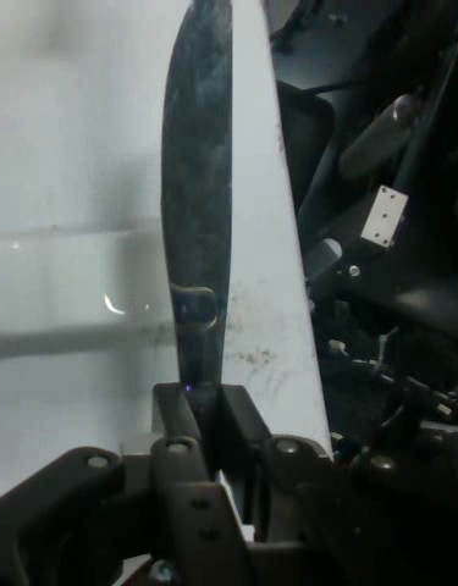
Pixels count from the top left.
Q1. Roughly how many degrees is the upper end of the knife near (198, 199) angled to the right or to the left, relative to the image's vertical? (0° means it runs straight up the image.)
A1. to the left by 1°

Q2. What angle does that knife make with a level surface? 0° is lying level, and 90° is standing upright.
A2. 16°

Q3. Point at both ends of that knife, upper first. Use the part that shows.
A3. (195, 0) and (201, 385)

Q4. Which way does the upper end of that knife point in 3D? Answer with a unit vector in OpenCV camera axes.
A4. (-0.01, -0.99, -0.12)

